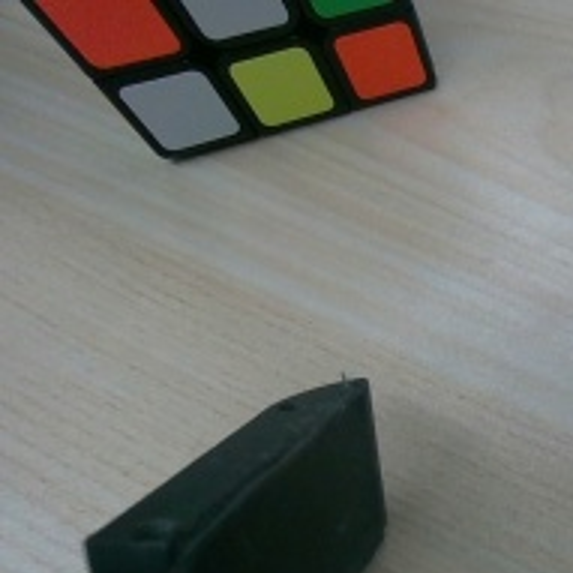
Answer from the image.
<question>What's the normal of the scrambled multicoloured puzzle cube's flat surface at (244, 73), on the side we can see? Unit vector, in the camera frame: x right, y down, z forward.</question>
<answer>(0.12, 0.75, -0.65)</answer>
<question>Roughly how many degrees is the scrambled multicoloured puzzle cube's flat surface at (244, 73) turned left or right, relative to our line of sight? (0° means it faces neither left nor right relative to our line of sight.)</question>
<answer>Right by 3 deg.</answer>
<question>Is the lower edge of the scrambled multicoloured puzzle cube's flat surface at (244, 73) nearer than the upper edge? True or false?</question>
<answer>False.</answer>
